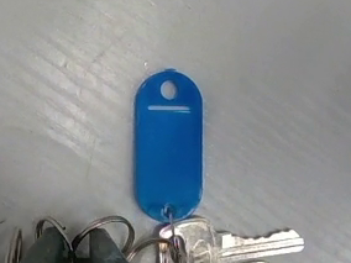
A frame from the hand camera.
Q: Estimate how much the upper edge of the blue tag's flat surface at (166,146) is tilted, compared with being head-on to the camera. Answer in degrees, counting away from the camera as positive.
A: 3
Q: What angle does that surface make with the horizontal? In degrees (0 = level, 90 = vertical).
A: 2°
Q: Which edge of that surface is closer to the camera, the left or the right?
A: left
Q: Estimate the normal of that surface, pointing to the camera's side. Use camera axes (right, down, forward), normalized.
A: [0.36, -0.08, -0.93]
